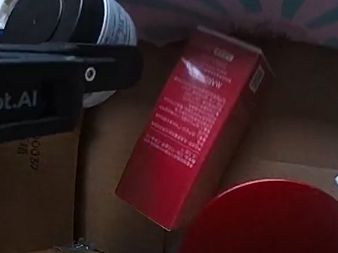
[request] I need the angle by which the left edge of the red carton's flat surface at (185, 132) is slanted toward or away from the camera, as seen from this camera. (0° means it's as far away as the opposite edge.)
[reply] away from the camera by 24 degrees
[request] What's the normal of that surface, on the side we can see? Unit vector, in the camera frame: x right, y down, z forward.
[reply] (-0.44, -0.17, -0.88)
